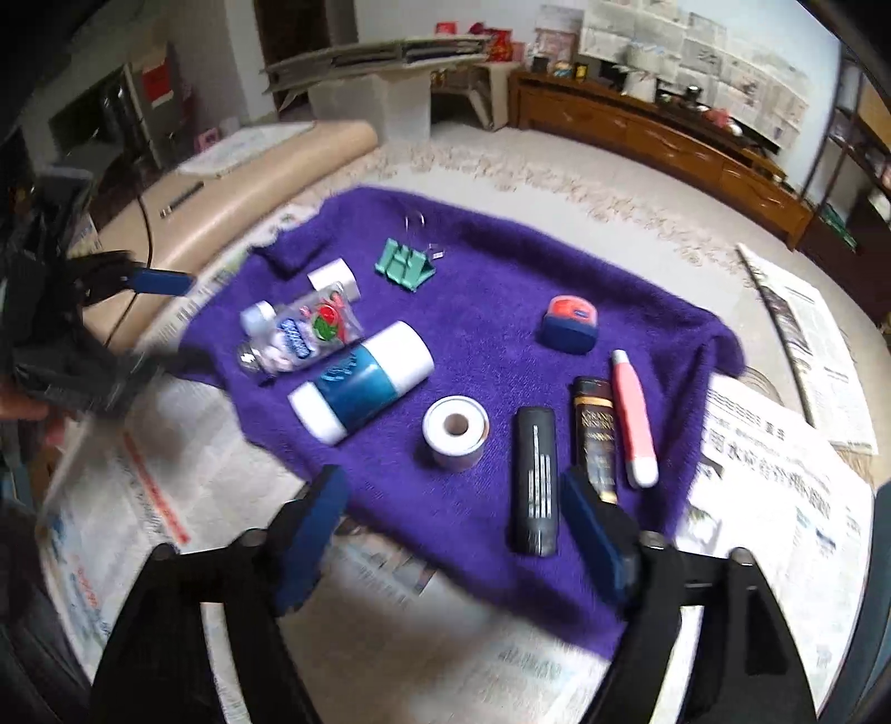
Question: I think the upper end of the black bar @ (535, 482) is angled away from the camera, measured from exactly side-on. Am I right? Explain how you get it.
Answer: Ends: upper (533, 406); lower (534, 557)
Axis, lower to upper (right, down, forward): [0.08, -0.83, 0.56]
Result: yes

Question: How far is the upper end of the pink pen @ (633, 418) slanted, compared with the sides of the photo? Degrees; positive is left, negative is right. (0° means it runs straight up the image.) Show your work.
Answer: Ends: upper (617, 349); lower (645, 488)
Result: 12

